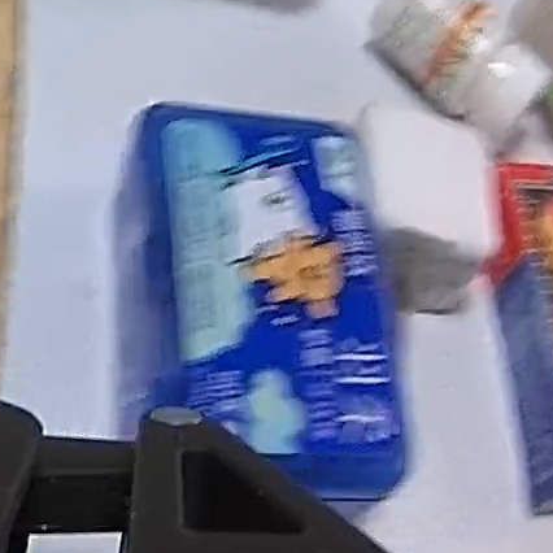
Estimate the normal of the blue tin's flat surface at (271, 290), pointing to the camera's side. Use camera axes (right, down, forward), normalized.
x=0.36, y=-0.54, z=-0.76
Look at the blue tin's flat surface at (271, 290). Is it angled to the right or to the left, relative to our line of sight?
right
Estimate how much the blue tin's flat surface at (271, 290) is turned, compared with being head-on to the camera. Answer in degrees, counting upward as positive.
35
